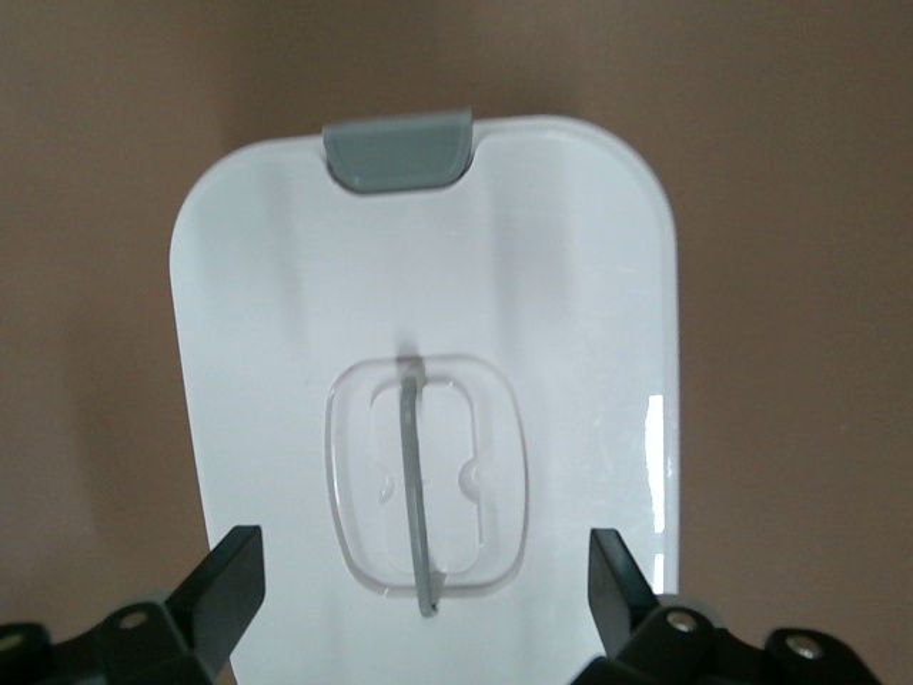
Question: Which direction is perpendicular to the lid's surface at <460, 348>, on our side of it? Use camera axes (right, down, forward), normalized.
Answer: [-0.10, 0.21, -0.97]

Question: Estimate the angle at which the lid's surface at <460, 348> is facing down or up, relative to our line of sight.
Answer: Down by 13 degrees.

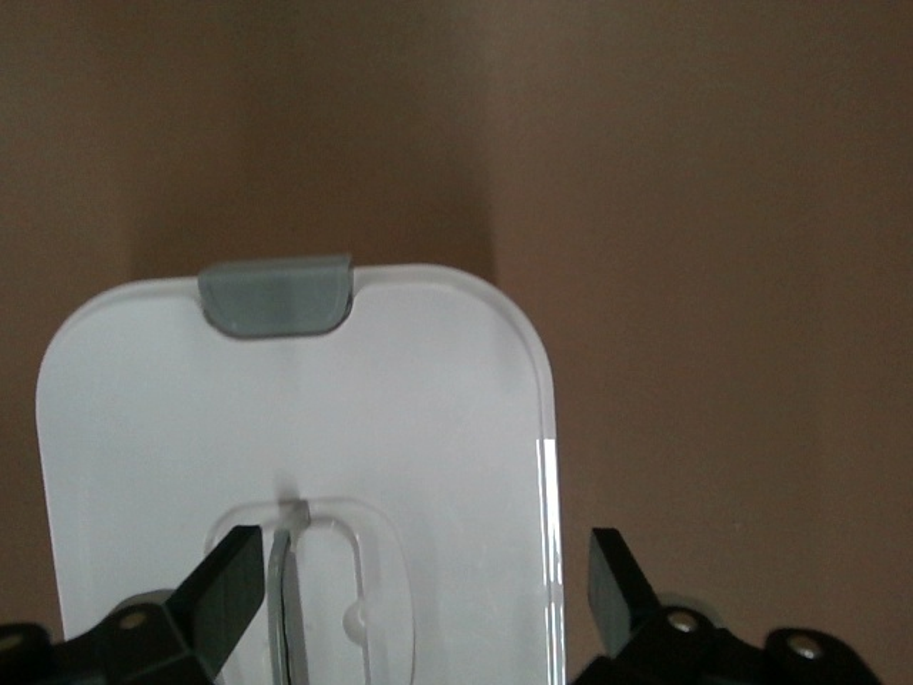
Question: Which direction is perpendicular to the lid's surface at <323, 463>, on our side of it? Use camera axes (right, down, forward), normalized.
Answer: [-0.04, 0.13, -0.99]

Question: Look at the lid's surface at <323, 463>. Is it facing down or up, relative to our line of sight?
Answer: Down.

